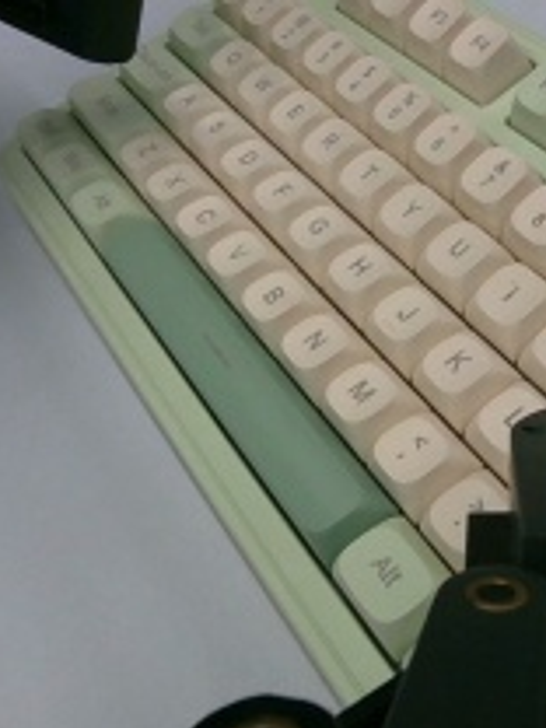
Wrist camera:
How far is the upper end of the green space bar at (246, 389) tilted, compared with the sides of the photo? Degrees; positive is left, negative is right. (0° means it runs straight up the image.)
38

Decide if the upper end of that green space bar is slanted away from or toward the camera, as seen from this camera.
away

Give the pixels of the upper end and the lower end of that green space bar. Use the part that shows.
(117, 220) and (362, 540)

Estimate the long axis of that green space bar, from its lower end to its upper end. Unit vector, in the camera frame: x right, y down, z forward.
[-0.45, -0.58, 0.68]

